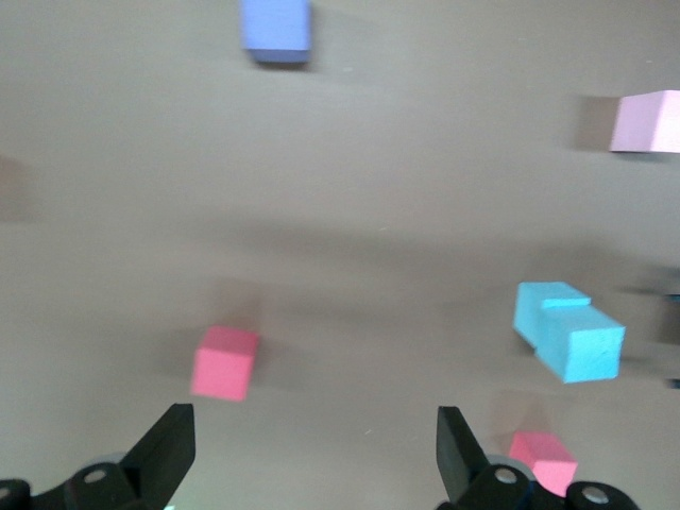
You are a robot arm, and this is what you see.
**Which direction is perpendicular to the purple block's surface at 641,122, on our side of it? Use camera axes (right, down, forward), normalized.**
[-1.00, 0.05, -0.06]

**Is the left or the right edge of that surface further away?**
the left edge

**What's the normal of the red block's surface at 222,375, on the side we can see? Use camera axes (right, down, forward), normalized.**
[0.03, 0.27, -0.96]

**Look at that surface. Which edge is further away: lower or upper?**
the lower edge

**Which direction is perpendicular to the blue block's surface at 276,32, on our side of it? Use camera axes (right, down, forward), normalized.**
[0.01, 0.28, -0.96]

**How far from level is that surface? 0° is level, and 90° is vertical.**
3°

